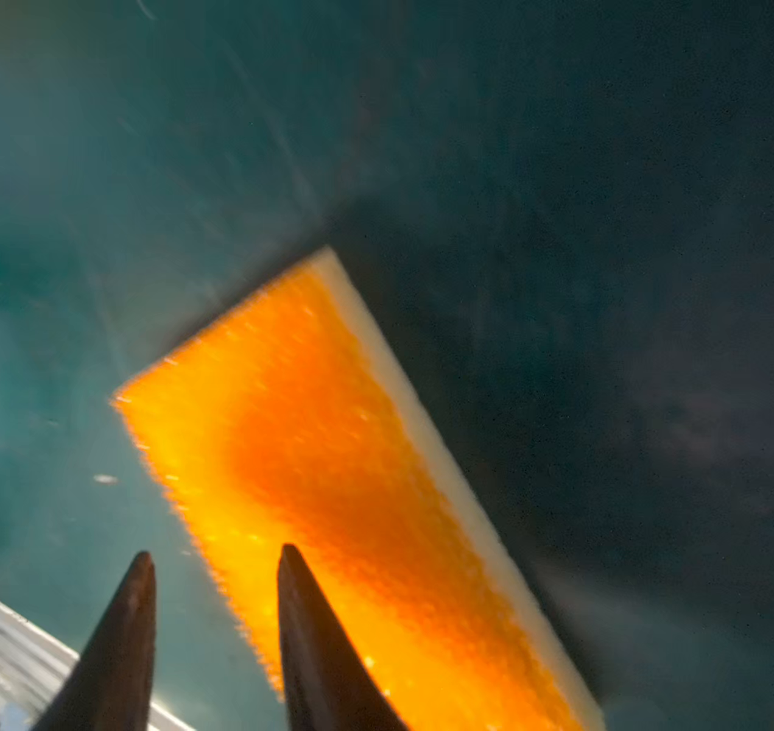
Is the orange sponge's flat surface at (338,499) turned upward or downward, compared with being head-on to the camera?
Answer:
Downward
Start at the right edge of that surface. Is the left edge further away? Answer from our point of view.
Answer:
Yes
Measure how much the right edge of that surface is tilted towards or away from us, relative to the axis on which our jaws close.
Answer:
Towards us by 30°
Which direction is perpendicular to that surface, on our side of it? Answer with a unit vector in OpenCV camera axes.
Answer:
[-0.13, 0.34, -0.93]
